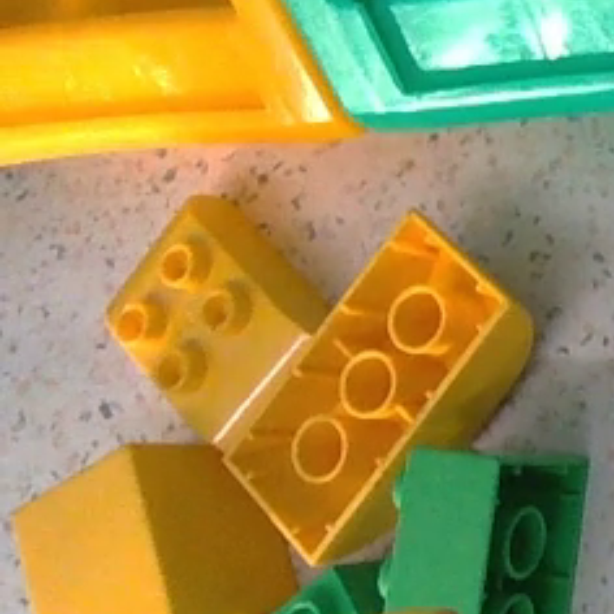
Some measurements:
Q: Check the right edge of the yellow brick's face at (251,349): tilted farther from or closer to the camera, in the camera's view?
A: Closer.
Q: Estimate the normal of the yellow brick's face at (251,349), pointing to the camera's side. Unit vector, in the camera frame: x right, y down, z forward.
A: x=-0.66, y=-0.16, z=-0.73
